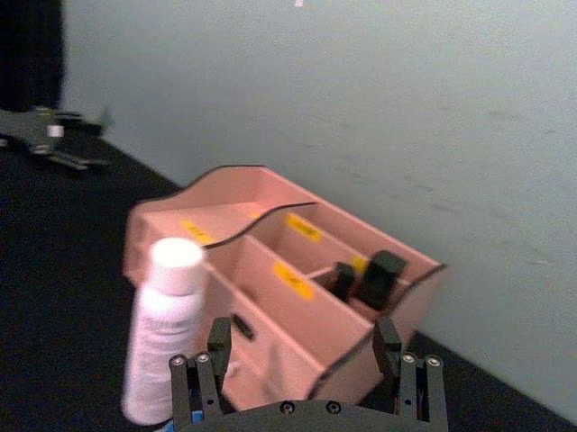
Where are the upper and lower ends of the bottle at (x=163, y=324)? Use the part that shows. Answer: (x=184, y=239) and (x=137, y=424)
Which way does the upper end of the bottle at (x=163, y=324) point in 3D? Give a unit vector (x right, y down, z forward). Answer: [0.32, -0.89, -0.32]
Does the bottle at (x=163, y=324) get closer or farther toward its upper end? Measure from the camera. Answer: closer
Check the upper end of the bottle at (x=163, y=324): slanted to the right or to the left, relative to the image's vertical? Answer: right
